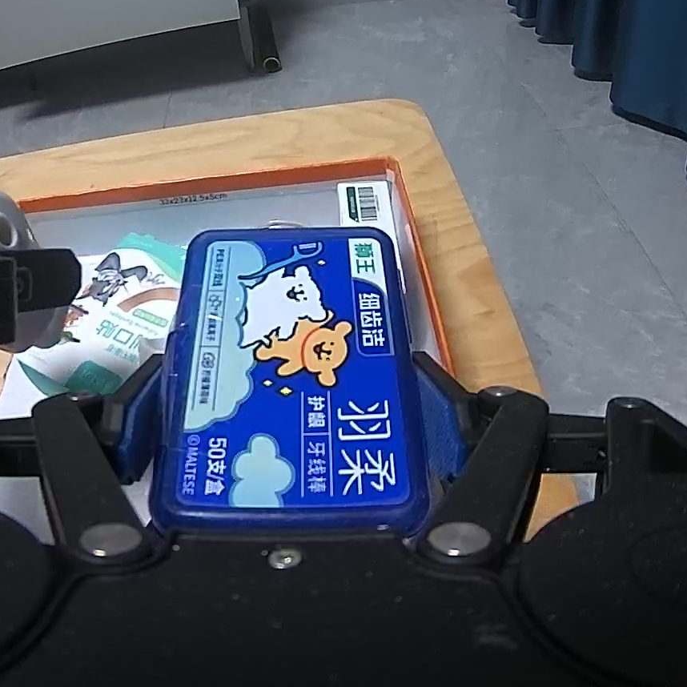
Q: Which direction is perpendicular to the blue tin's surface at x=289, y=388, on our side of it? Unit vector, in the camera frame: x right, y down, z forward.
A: x=0.03, y=-0.56, z=-0.83
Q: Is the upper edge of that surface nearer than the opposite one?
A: no
